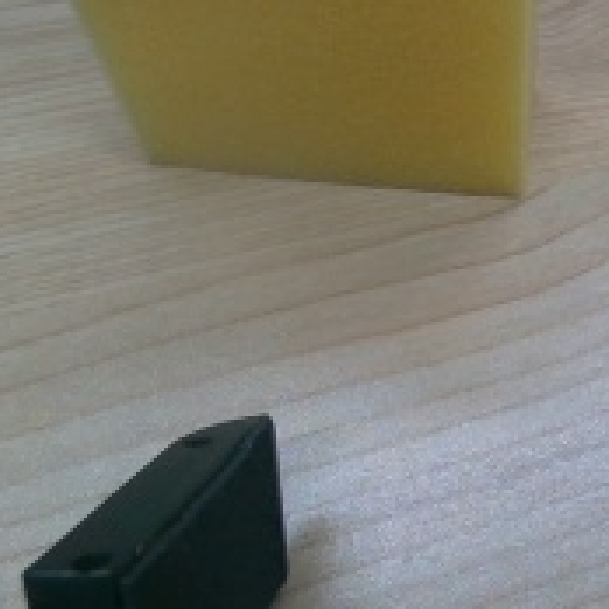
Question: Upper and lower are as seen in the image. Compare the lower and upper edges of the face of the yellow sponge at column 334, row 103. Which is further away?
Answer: the lower edge

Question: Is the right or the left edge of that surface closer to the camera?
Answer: the right edge

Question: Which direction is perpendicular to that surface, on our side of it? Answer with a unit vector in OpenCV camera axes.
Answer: x=-0.25, y=0.79, z=-0.56

